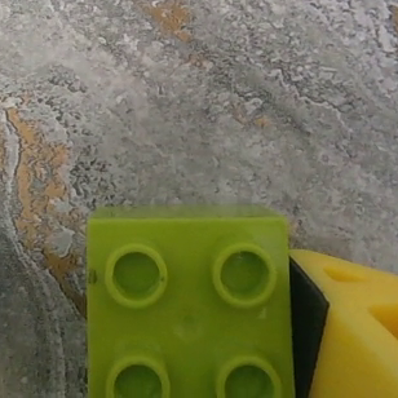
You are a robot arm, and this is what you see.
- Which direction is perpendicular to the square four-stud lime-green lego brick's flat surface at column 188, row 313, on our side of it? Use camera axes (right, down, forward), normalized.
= x=0.14, y=0.13, z=-0.98
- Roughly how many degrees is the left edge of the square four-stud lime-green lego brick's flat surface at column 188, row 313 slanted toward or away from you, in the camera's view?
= 7° toward
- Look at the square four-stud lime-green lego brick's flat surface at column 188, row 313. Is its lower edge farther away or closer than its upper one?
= farther away
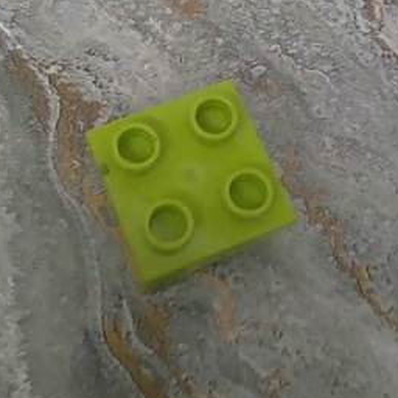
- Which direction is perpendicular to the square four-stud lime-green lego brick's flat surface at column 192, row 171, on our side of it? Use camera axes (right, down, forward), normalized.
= x=0.09, y=-0.21, z=-0.97
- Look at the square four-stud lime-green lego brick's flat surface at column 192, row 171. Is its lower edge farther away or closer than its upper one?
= closer
